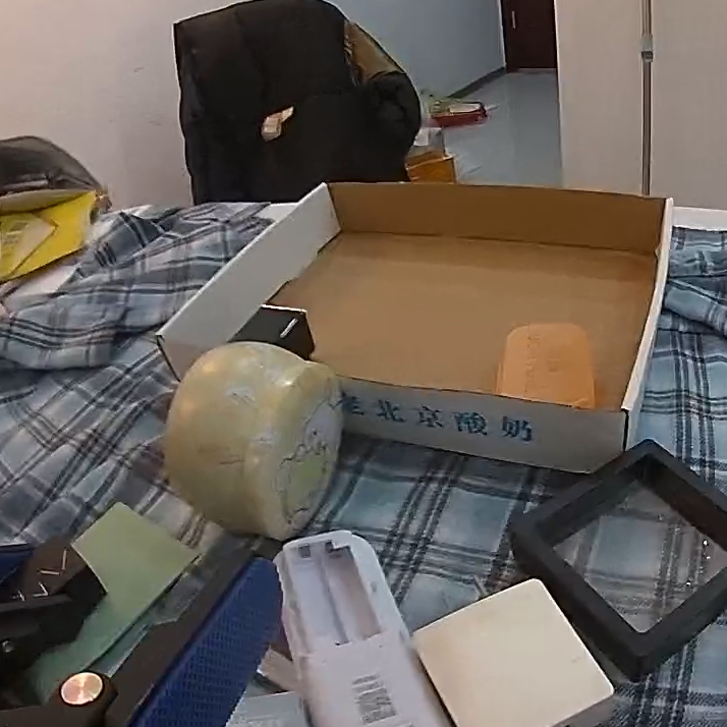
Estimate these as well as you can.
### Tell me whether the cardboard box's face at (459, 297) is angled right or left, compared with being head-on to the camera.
Left

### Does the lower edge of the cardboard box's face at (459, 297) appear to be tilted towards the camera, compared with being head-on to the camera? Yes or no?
Yes

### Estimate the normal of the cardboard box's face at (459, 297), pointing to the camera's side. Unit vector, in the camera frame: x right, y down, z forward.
(-0.24, -0.76, -0.61)

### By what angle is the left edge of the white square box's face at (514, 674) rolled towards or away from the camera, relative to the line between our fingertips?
4° away

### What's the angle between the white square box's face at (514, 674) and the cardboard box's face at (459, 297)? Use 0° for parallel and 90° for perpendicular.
3°

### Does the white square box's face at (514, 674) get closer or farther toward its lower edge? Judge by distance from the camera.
Closer

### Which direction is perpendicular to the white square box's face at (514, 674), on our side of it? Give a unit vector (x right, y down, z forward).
(-0.23, -0.79, -0.57)

